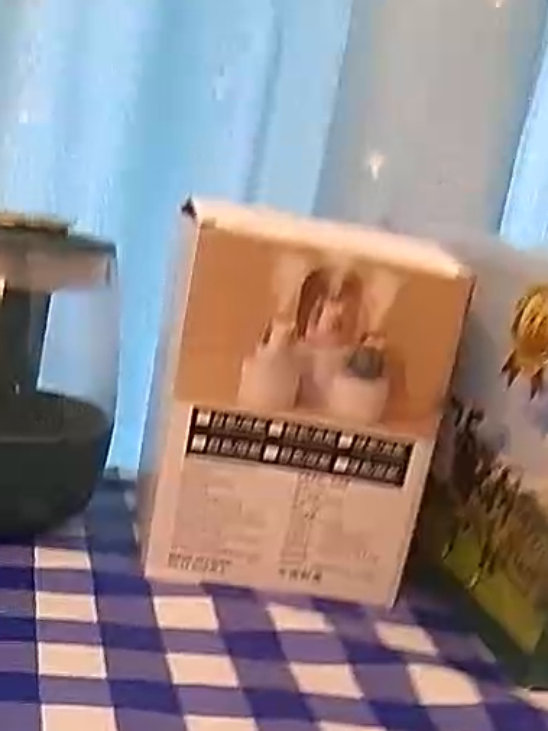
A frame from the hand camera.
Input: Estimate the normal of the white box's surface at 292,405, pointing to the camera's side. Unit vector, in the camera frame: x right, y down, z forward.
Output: (0.13, 0.18, -0.98)
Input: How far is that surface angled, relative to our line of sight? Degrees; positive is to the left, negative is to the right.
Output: -8
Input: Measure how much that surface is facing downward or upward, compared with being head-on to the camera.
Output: 13° down
